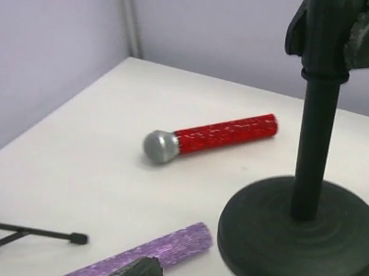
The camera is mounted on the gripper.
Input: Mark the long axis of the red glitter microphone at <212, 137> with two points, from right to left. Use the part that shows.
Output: <277, 124> and <144, 151>
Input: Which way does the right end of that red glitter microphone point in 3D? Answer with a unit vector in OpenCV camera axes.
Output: x=0.94, y=-0.21, z=0.28
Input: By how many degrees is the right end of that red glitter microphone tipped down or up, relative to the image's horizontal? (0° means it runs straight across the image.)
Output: 11 degrees up
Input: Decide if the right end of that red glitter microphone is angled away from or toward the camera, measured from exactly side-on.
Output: Away
